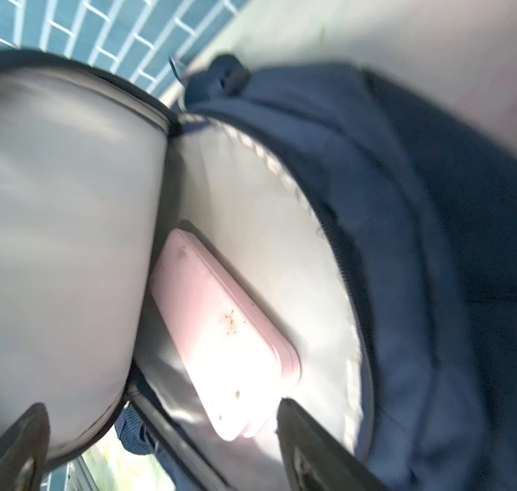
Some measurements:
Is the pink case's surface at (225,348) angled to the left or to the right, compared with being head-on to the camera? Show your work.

Normal (right, down, forward): x=-0.62, y=-0.10, z=-0.78
Result: to the left

